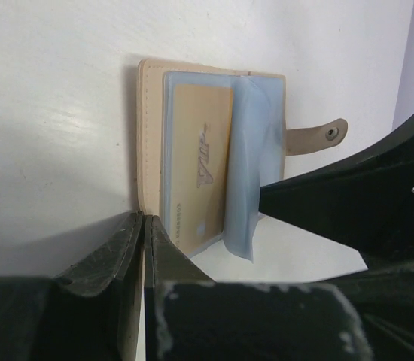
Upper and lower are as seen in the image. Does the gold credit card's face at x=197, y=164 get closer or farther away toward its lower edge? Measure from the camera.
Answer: farther away
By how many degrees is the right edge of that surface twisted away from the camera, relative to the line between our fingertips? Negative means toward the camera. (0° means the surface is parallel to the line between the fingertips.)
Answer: 50
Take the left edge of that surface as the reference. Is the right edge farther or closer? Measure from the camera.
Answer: farther
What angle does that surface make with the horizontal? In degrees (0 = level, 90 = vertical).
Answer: 4 degrees
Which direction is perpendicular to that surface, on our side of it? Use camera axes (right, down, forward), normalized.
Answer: x=0.84, y=0.15, z=-0.52
